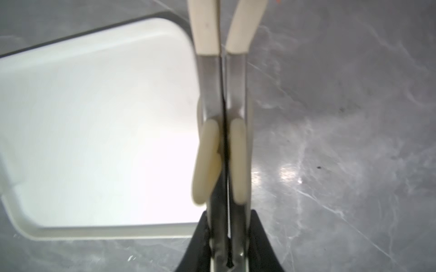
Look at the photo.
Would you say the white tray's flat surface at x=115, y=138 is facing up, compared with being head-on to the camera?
no
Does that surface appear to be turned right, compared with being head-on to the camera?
no
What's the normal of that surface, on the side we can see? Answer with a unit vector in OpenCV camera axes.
[-0.19, 0.23, -0.95]
